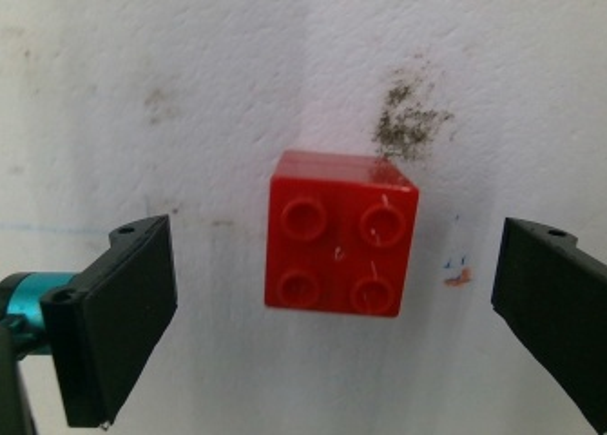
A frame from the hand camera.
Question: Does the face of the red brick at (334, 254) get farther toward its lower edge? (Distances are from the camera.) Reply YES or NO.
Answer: YES

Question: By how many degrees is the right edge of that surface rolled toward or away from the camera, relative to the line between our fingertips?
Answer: 0 degrees

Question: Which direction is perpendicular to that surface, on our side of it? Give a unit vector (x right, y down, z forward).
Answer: x=0.01, y=0.22, z=-0.98

